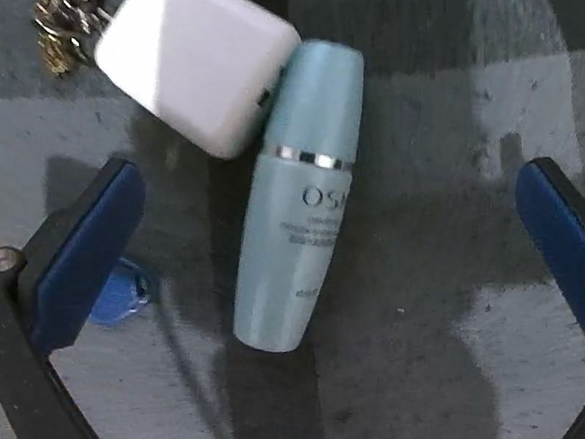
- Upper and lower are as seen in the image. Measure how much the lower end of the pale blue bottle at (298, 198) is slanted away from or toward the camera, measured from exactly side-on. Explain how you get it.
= Ends: lower (269, 352); upper (327, 41)
Axis, upper to lower (right, down, forward): (-0.18, 0.97, 0.13)
Result: 6 degrees away
